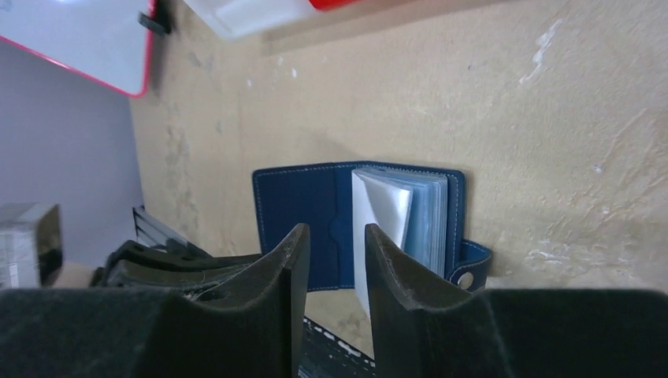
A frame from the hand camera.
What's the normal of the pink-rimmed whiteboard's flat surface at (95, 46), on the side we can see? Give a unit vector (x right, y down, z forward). (-0.13, 0.67, -0.73)
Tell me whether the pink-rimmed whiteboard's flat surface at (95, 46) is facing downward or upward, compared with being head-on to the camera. Downward
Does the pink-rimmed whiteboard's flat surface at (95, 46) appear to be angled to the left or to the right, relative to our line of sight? To the left
